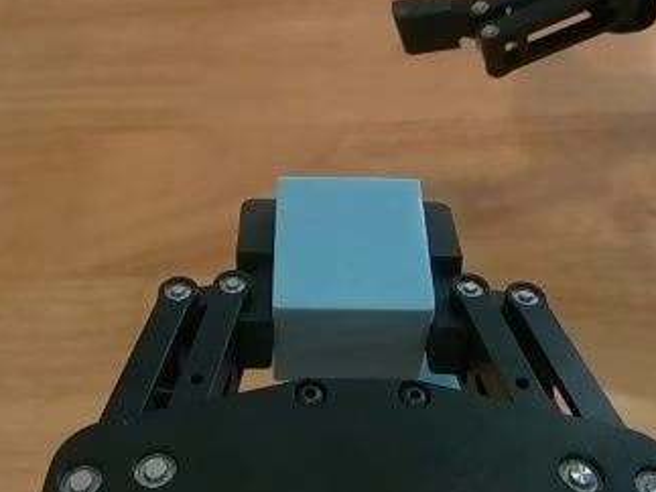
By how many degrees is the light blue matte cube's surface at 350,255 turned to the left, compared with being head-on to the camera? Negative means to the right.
-2
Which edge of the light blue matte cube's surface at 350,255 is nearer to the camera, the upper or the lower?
Lower
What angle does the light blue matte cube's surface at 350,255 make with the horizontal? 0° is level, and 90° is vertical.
8°
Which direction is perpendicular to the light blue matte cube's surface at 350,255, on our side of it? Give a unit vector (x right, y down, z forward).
x=0.01, y=-0.69, z=-0.73
